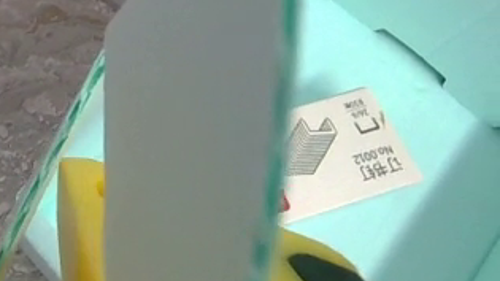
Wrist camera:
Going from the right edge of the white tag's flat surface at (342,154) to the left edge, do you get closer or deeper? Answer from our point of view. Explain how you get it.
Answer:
Normal (right, down, forward): (0.36, -0.28, -0.89)
Result: closer
